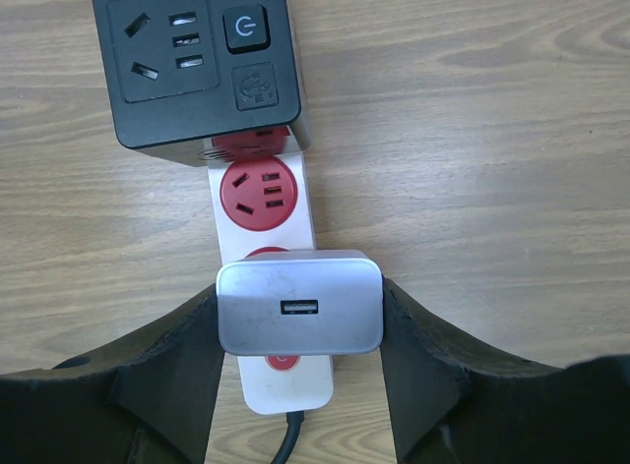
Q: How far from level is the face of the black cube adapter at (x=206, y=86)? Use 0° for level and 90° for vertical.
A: 3°
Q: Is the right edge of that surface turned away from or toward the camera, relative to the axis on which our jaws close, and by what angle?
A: 0°
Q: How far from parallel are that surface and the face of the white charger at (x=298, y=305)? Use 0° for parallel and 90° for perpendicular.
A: 7°
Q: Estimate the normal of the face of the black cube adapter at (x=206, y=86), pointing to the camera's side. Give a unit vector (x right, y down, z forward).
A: (-0.01, 0.08, -1.00)
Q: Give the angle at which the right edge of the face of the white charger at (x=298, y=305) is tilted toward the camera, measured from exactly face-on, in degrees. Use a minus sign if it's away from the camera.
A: 7
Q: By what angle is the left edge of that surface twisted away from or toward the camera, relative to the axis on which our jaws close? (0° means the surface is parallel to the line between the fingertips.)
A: away by 4°
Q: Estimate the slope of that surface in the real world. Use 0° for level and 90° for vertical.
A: 5°
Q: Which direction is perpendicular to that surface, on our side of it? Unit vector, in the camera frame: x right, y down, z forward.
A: (-0.08, -0.01, -1.00)
